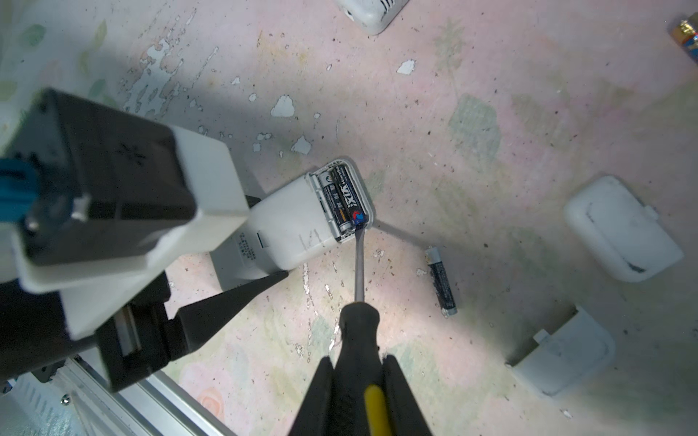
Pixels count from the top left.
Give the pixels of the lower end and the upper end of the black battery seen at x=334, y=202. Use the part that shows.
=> x=346, y=230 and x=322, y=173
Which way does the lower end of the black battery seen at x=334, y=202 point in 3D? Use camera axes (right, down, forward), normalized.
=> [0.40, 0.88, -0.25]
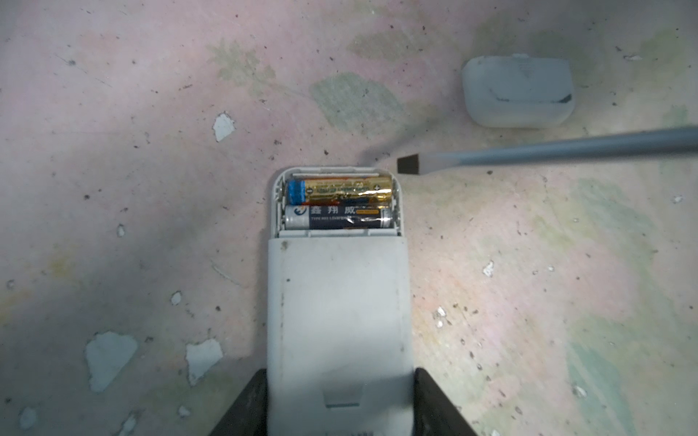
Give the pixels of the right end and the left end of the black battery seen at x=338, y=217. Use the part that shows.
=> x=392, y=217 and x=284, y=217
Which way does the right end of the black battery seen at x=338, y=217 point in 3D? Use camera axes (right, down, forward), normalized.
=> [1.00, 0.01, 0.09]
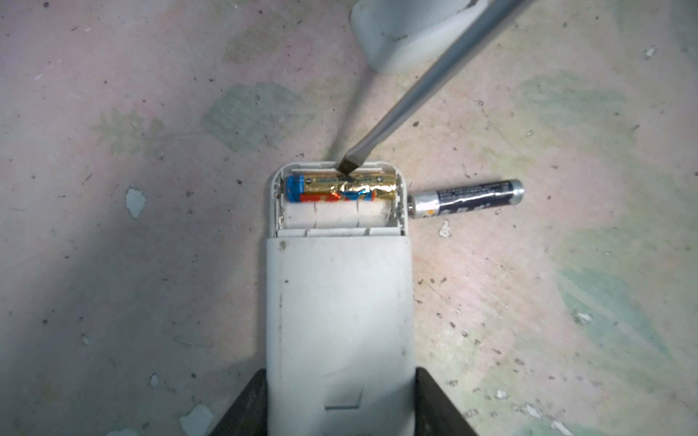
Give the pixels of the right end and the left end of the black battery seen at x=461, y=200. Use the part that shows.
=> x=524, y=190 and x=409, y=208
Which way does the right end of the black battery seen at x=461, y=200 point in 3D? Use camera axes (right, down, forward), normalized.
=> [0.99, -0.15, 0.01]
